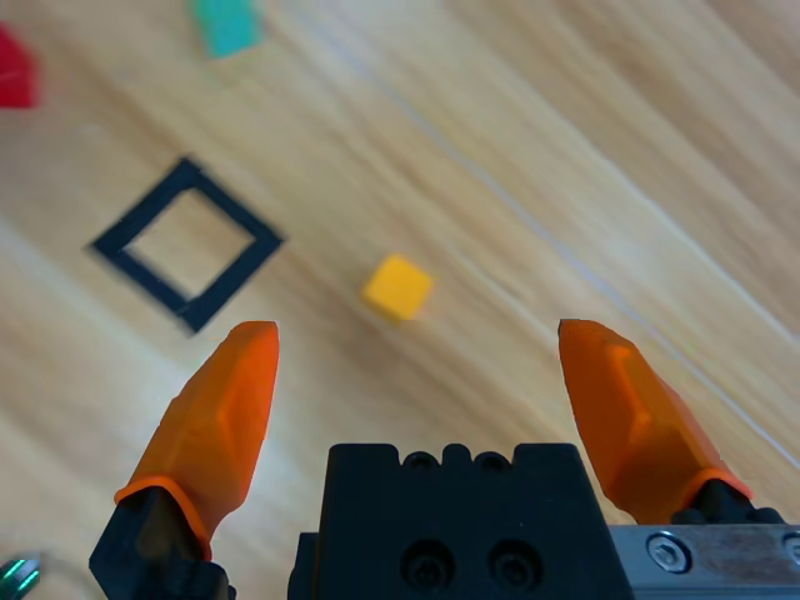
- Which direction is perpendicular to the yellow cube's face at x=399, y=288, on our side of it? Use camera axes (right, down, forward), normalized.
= (0.17, -0.18, -0.97)
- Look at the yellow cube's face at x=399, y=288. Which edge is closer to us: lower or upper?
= The lower edge.
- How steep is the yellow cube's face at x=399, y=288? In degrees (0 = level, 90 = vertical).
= 3 degrees.
